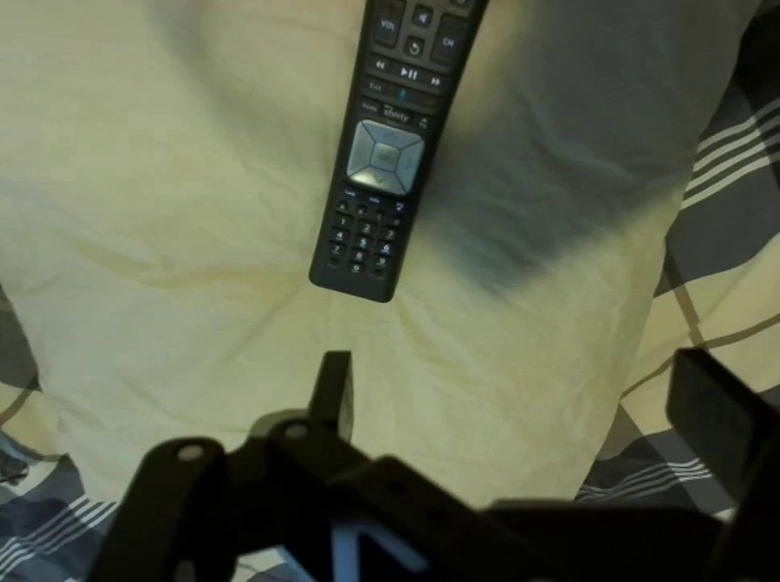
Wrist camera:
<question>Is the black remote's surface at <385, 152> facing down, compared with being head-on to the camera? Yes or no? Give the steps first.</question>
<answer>Normal (right, down, forward): [-0.07, 0.61, -0.79]
Result: yes</answer>
